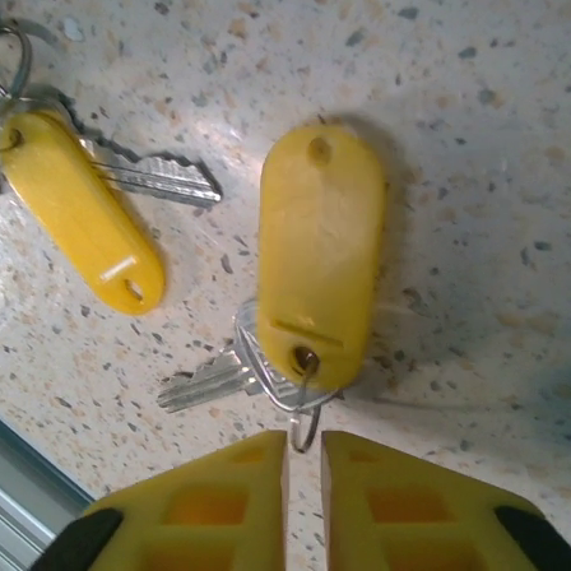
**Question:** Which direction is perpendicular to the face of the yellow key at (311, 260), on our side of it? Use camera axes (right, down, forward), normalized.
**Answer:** x=-0.38, y=0.40, z=-0.83

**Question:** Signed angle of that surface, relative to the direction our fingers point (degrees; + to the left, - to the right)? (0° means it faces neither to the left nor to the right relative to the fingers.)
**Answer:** 21

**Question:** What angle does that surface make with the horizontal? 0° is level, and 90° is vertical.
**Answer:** 2°

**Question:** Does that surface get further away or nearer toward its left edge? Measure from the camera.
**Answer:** Further away

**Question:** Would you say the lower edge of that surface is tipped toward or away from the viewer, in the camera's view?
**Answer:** Away

